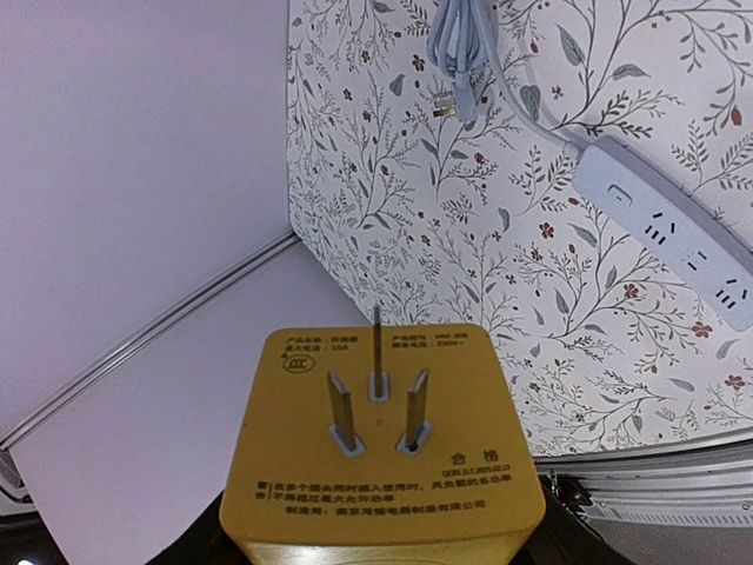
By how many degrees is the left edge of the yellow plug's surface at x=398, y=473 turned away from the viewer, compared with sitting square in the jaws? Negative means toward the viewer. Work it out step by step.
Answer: Normal (right, down, forward): [-0.01, -0.81, -0.58]
Line between the fingertips: [1.00, -0.02, -0.01]
Result: -1
